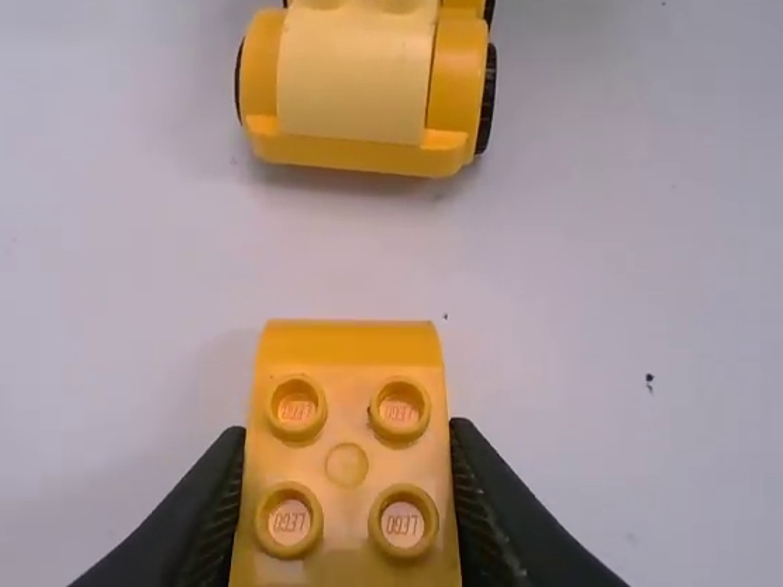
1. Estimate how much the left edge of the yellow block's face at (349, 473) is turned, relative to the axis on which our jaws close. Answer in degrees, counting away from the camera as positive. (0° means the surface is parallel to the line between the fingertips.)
0
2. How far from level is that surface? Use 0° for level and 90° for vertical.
2 degrees.
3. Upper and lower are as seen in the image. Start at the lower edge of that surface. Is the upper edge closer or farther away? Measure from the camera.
Farther away.
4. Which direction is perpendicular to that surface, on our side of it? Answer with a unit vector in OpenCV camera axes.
x=0.06, y=-0.50, z=-0.87
